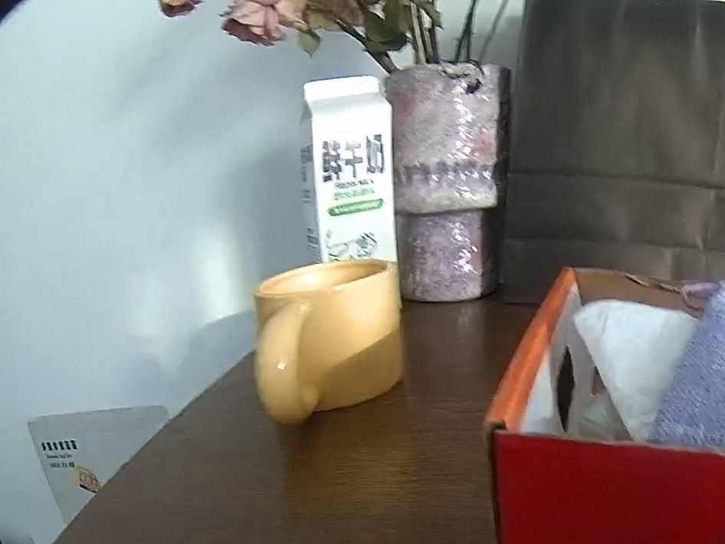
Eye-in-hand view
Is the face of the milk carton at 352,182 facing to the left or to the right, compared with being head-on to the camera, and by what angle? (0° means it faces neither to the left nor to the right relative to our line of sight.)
To the right by 15°
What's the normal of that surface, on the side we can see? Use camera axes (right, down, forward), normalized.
(0.28, 0.12, -0.95)
